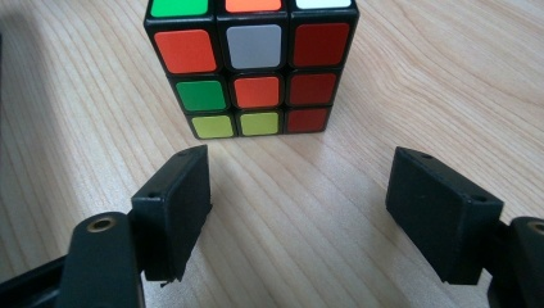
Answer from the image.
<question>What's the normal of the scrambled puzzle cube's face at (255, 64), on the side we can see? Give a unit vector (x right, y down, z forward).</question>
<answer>[0.08, 0.87, -0.49]</answer>
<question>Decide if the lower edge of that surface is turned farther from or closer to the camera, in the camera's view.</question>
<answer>farther</answer>
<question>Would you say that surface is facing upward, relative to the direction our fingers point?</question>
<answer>no</answer>
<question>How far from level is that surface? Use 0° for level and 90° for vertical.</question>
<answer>90 degrees</answer>
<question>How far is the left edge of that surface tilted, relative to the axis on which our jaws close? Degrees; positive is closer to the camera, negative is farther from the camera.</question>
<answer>5</answer>
